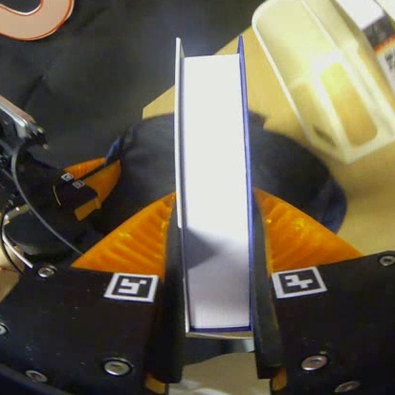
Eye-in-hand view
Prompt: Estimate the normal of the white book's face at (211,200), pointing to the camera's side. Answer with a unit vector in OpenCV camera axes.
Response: [-0.10, 0.01, -1.00]

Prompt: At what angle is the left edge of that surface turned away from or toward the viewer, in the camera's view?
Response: 3 degrees away

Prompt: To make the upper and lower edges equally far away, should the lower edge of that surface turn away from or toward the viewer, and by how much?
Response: turn it 1 degree toward the viewer

